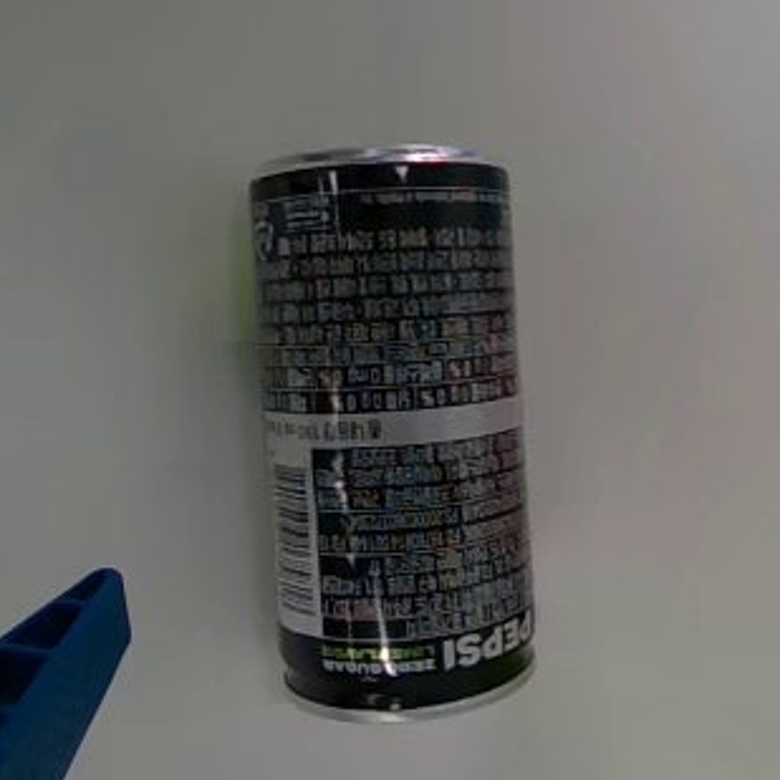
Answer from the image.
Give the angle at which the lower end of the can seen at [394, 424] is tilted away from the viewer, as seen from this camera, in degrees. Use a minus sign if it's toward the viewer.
4
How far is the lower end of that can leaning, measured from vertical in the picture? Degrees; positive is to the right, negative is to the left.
2
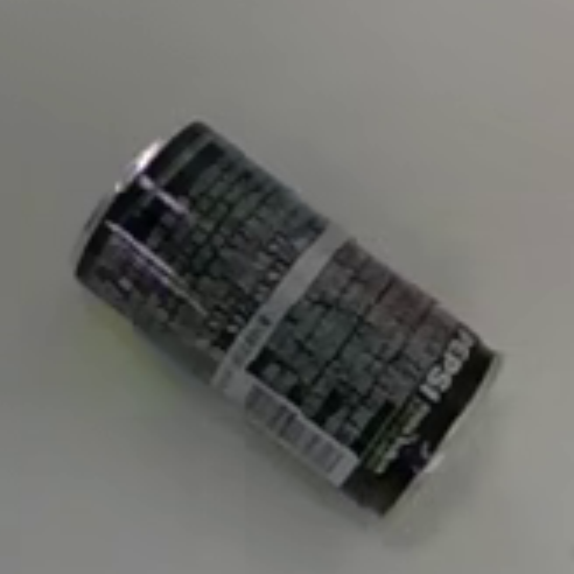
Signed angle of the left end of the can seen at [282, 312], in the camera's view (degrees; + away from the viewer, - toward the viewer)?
7
